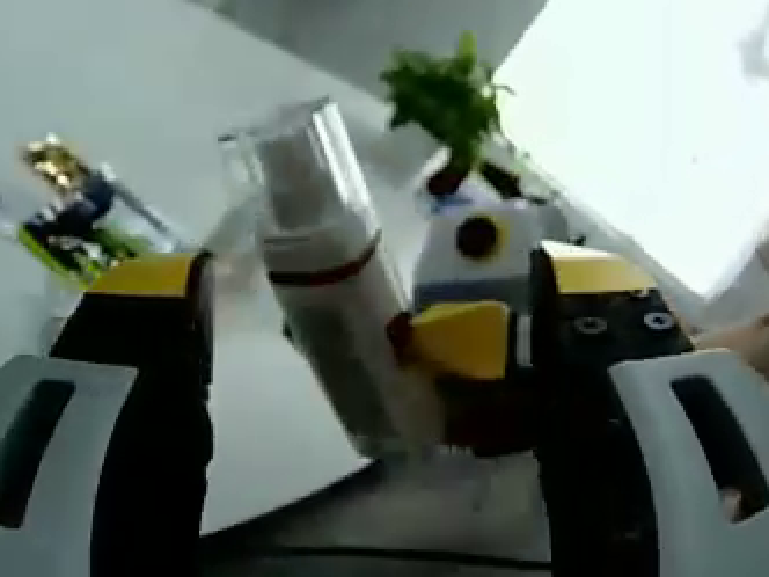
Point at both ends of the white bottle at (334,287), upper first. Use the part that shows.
(285,109) and (391,460)
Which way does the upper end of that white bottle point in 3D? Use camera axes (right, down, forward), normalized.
[-0.22, -0.85, -0.47]
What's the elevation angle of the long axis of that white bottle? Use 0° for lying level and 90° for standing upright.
39 degrees.
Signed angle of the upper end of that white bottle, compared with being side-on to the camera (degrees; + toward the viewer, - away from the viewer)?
31
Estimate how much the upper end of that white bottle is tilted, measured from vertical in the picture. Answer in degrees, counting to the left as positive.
17
